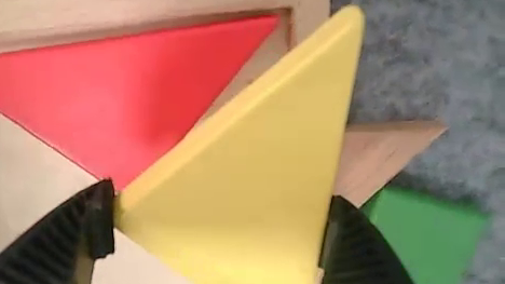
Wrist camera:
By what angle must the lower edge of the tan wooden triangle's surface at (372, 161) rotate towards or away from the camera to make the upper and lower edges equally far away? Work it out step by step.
Normal (right, down, forward): (0.06, 0.33, -0.94)
Result: Turn it towards the camera by 22°.
